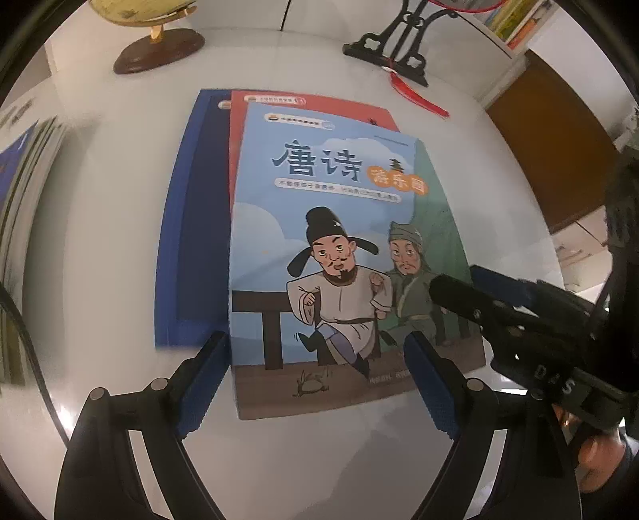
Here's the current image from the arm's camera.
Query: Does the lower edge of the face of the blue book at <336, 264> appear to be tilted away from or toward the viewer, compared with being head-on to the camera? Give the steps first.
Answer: Normal (right, down, forward): x=0.24, y=-0.33, z=-0.91
Result: Toward the viewer
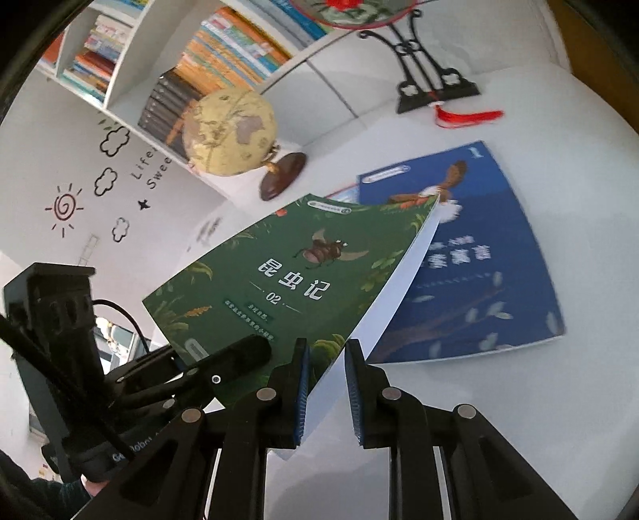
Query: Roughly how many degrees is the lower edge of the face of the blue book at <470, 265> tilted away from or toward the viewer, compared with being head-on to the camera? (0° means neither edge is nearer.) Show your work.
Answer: Normal (right, down, forward): x=-0.54, y=-0.50, z=-0.68
Result: 30° toward the viewer
